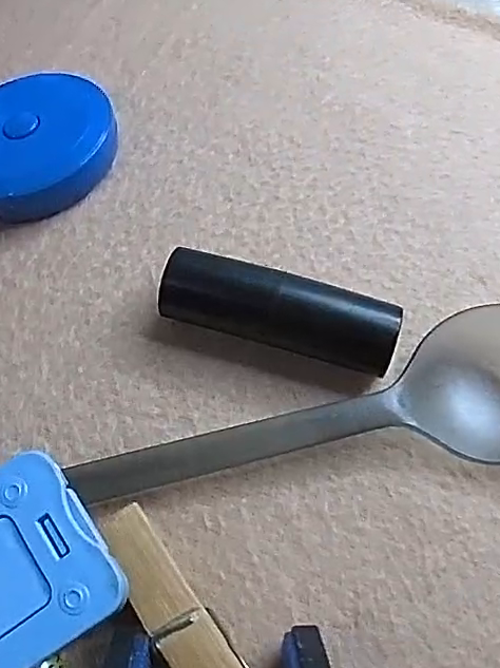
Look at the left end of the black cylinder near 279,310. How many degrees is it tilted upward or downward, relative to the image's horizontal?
upward by 16 deg

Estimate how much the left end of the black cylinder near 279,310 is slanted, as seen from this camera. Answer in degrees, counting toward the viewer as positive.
-6

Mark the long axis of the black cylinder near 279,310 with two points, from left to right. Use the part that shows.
161,277 and 395,346

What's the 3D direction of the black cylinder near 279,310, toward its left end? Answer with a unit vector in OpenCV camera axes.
(-0.95, -0.28, 0.13)

